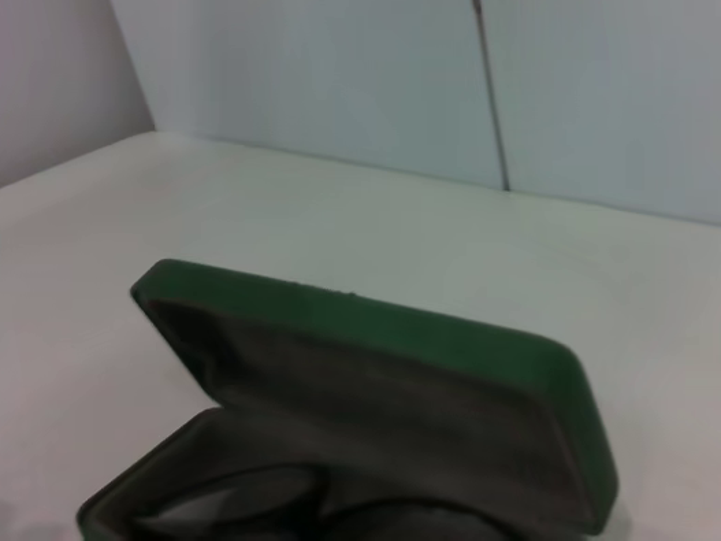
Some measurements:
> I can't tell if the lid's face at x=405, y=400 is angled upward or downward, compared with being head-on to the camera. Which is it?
downward
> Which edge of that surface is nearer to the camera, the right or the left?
the right edge
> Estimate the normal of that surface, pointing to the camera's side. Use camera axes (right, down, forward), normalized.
x=-0.51, y=0.73, z=-0.46
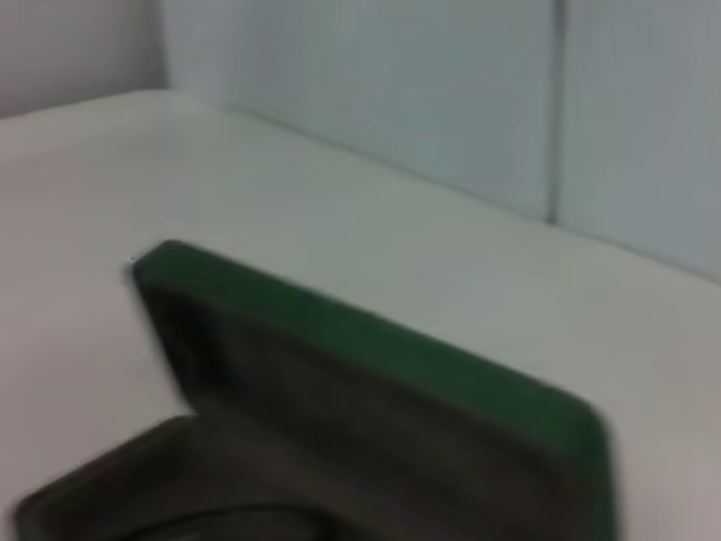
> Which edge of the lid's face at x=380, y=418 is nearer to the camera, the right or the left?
the right edge
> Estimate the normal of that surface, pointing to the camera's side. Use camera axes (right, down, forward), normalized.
x=-0.61, y=0.65, z=-0.45
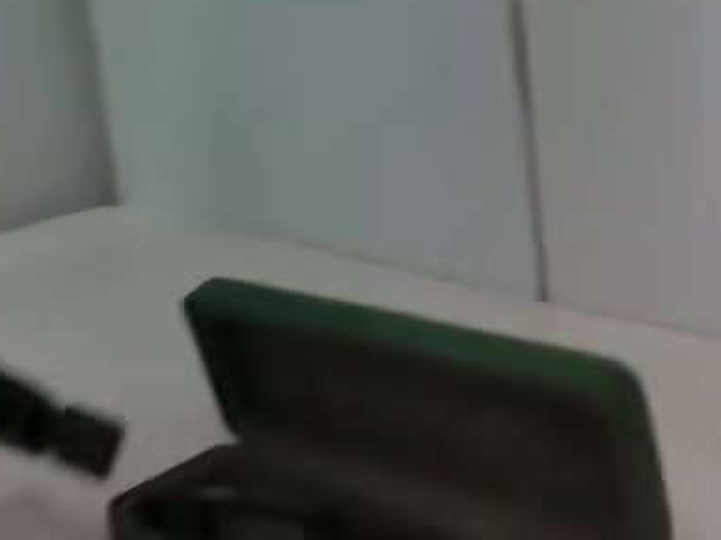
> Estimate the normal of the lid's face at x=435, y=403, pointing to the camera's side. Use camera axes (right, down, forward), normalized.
x=-0.54, y=0.53, z=-0.66
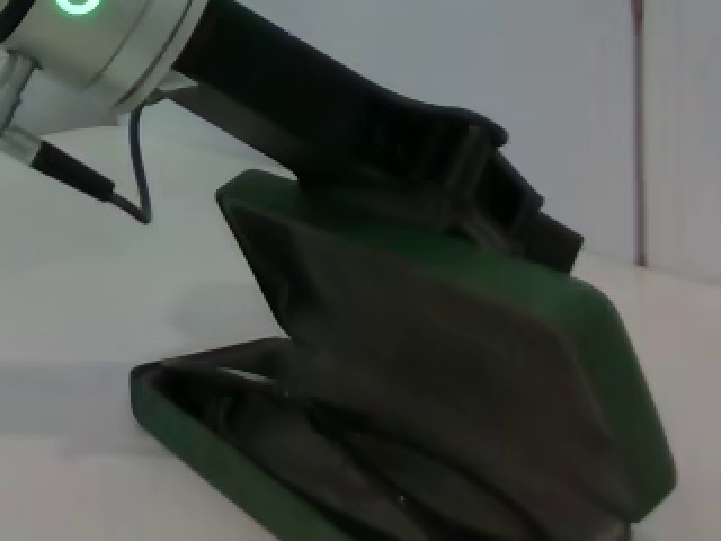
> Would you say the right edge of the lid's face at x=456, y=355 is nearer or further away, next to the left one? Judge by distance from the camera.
nearer
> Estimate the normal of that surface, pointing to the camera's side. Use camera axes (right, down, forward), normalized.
x=-0.66, y=0.47, z=-0.59
